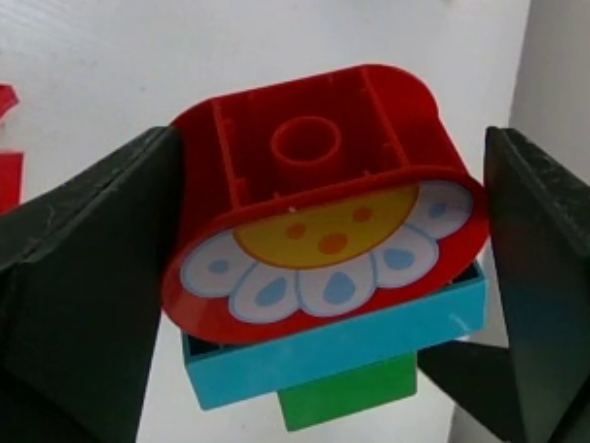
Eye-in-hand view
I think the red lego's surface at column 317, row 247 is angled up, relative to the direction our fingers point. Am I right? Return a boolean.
True

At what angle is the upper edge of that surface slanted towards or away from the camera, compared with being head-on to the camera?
Towards the camera by 47 degrees.

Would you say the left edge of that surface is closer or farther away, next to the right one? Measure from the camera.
Closer.

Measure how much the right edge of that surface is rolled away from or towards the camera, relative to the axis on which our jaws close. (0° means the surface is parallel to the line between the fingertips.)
Away from the camera by 16 degrees.

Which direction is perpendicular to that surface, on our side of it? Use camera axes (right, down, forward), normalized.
x=0.22, y=0.69, z=-0.69

